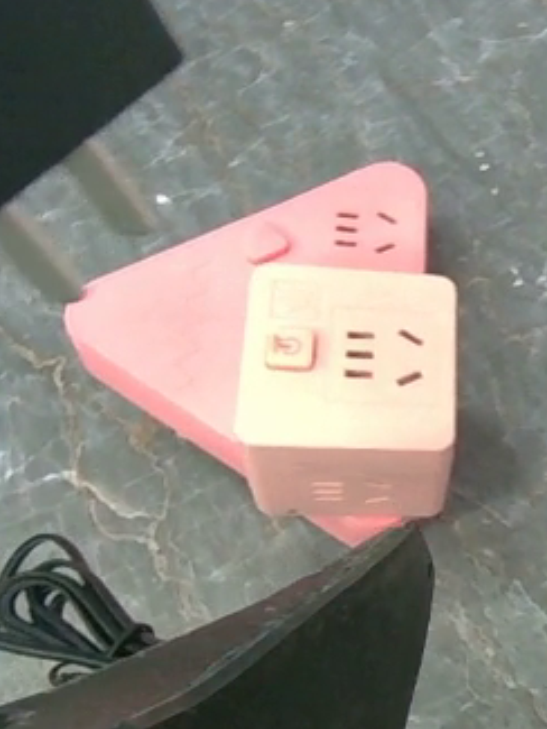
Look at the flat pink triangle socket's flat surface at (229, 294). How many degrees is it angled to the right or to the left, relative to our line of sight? To the left by 7°
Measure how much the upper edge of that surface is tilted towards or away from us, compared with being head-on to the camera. Away from us by 31°
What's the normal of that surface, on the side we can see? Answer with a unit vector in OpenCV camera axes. (-0.07, -0.45, -0.89)
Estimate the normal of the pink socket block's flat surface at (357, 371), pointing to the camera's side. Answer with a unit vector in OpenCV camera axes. (-0.08, -0.46, -0.88)
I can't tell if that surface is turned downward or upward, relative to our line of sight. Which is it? Upward
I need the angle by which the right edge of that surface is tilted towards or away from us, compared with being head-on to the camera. Towards us by 1°
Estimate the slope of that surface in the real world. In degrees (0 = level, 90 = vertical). 11°
